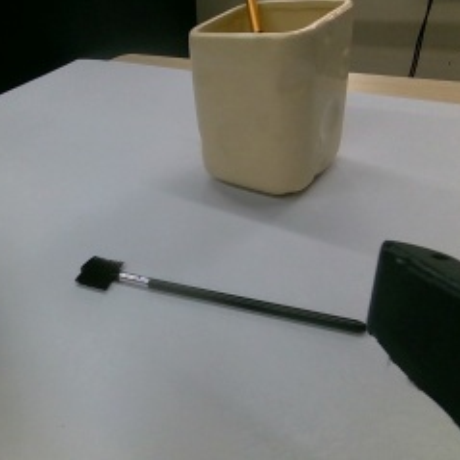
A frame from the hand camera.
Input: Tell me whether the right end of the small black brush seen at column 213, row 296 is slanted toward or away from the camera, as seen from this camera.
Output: Toward
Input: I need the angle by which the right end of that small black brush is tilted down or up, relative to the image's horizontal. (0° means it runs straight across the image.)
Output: 12° down
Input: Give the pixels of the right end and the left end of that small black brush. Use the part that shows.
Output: column 366, row 329 and column 78, row 266
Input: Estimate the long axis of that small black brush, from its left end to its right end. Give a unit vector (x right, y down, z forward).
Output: (0.95, 0.14, -0.27)
